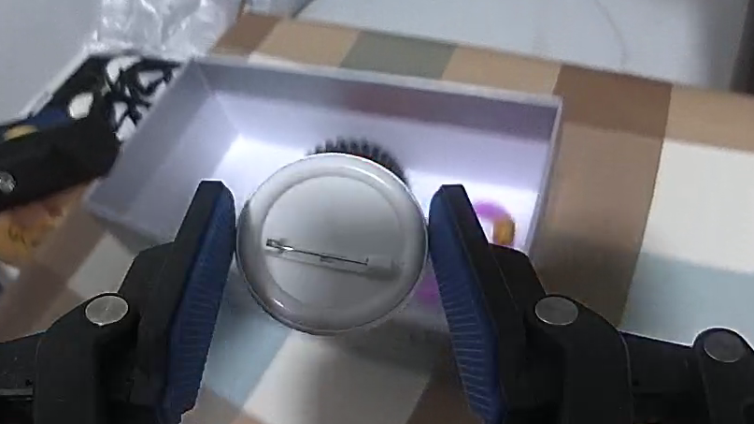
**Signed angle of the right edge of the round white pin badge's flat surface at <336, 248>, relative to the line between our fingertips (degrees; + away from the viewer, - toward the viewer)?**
-1

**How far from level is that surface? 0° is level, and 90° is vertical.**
20°

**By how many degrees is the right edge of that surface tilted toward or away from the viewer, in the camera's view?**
0°

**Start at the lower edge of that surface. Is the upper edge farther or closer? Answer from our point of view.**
farther

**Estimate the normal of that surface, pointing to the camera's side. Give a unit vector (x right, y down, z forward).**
[0.06, -0.33, -0.94]

